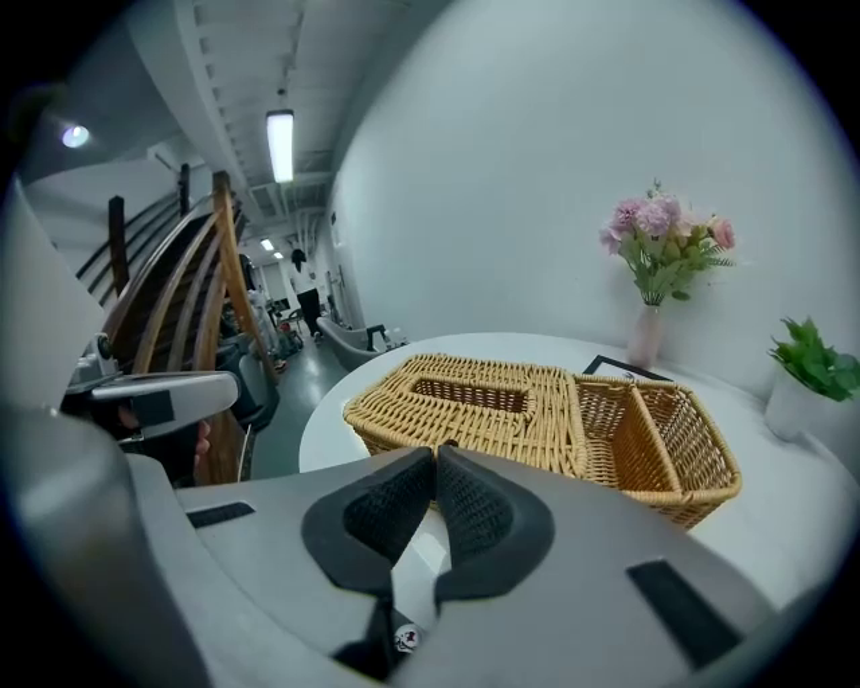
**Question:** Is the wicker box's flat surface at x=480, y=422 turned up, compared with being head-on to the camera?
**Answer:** yes

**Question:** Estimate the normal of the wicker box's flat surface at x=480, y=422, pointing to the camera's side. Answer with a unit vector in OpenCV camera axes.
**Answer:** [-0.12, -0.91, -0.40]

